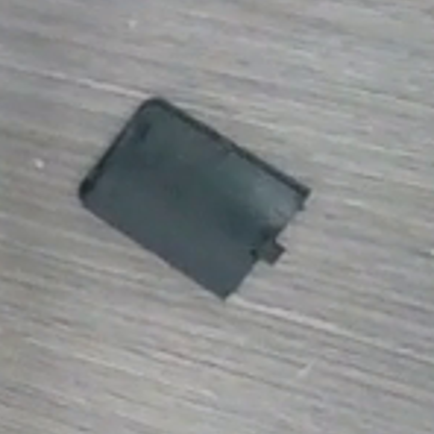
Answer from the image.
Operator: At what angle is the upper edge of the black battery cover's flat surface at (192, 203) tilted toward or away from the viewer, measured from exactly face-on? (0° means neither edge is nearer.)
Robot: 13° away
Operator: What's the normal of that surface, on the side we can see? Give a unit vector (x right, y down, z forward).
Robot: [-0.01, -0.22, -0.98]
